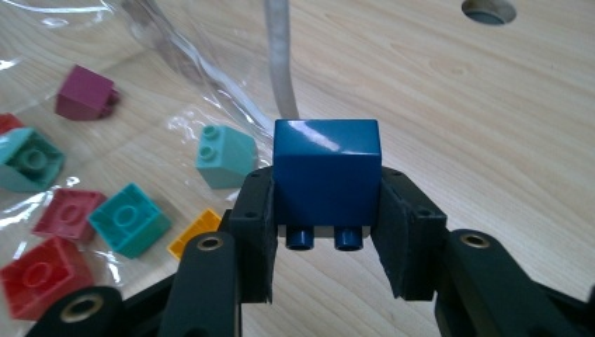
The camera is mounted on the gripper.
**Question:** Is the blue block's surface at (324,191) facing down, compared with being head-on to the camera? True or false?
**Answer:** true

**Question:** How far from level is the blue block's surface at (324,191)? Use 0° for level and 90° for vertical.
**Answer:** 45 degrees

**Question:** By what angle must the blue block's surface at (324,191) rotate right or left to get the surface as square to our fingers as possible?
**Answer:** turn it right by 3 degrees

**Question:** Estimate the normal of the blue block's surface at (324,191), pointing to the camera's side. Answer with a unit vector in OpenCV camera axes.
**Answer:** x=-0.04, y=0.24, z=-0.97

